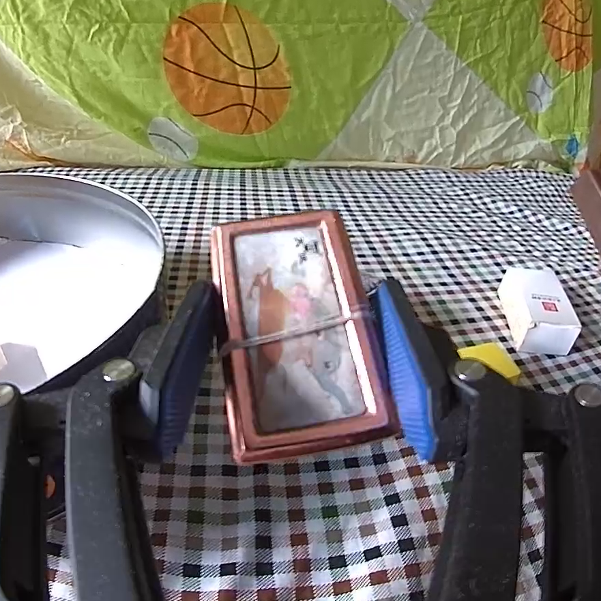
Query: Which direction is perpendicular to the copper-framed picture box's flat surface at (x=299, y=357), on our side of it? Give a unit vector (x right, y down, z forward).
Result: (0.06, -0.35, -0.93)
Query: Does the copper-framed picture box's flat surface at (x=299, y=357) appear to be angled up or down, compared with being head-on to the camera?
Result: up
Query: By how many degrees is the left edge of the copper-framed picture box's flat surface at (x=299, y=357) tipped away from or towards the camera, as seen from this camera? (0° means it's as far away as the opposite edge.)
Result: 3 degrees towards
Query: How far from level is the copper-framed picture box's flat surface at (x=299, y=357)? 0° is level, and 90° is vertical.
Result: 33 degrees
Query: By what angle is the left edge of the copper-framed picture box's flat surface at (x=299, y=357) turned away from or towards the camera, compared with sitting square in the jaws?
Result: 2 degrees towards
